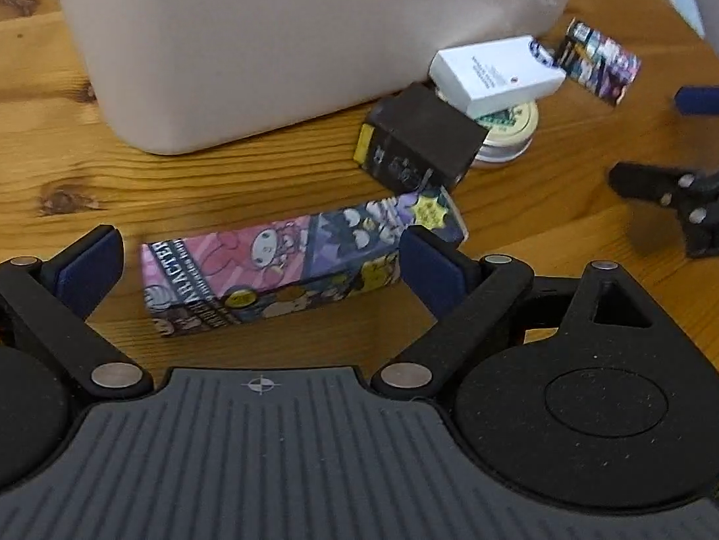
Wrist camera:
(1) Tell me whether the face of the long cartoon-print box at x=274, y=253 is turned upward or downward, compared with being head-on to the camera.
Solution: Upward
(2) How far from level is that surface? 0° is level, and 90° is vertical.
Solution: 3°
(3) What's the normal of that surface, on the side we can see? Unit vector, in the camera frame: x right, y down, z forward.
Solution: x=0.23, y=-0.38, z=-0.90
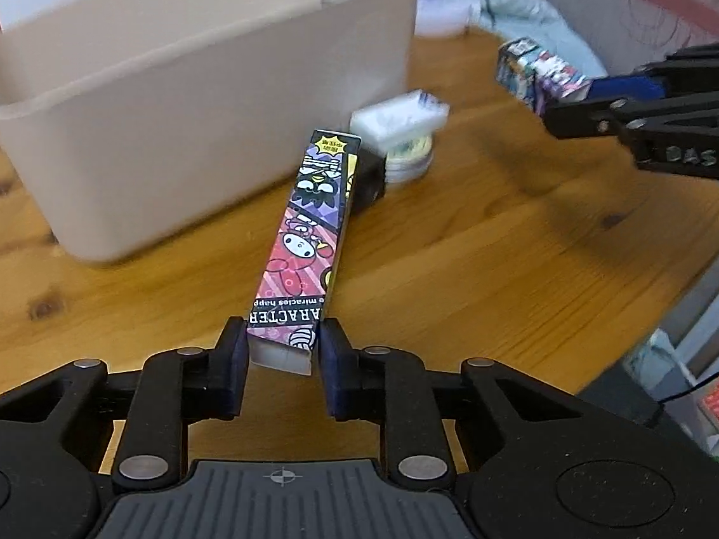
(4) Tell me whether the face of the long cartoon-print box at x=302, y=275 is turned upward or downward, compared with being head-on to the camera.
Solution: Upward
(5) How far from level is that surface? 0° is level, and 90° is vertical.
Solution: 5°
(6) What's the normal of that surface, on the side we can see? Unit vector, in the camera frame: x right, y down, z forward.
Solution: x=0.10, y=-0.63, z=-0.77
